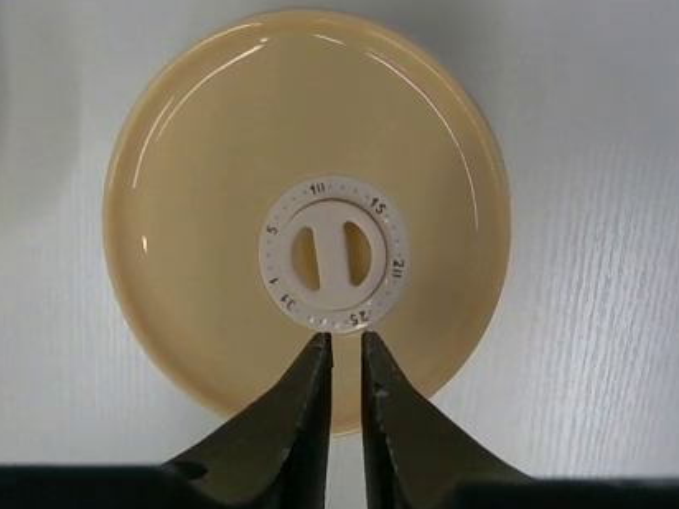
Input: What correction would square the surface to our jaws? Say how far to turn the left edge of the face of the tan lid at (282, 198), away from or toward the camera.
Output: turn it toward the camera by 11 deg
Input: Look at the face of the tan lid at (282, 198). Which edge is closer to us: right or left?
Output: right
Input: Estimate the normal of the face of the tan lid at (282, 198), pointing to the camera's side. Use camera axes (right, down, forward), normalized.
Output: (-0.20, 0.20, -0.96)
